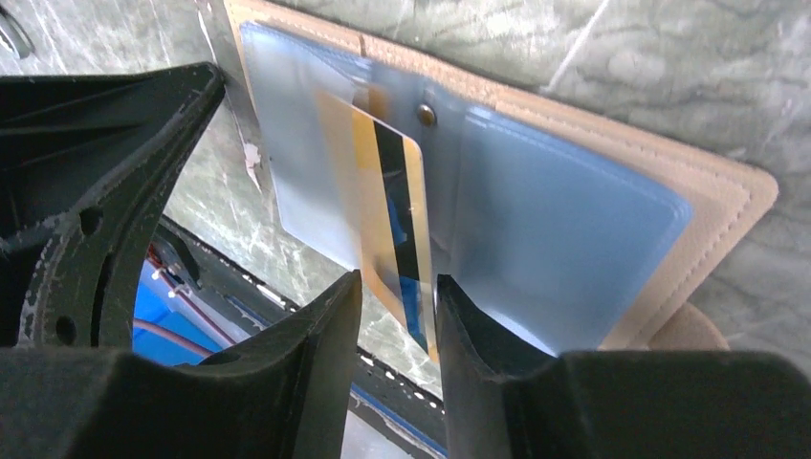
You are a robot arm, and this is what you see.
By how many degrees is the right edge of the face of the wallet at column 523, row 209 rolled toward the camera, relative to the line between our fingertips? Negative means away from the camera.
34
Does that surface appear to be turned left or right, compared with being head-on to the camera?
Left
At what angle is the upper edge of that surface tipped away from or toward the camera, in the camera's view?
Toward by 32 deg
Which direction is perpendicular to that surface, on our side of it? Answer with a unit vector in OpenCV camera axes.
x=-0.58, y=0.53, z=-0.62
